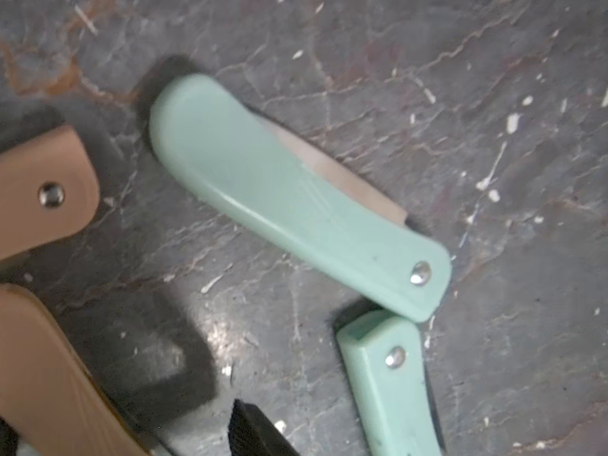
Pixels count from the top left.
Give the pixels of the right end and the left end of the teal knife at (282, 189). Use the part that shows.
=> (446, 300) and (154, 102)
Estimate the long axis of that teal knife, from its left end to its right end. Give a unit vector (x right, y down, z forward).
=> x=0.66, y=0.45, z=0.60
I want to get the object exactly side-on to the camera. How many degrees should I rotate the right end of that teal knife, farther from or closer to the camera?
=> Turn it closer to the camera by 38°
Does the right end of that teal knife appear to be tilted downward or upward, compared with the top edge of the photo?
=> Downward
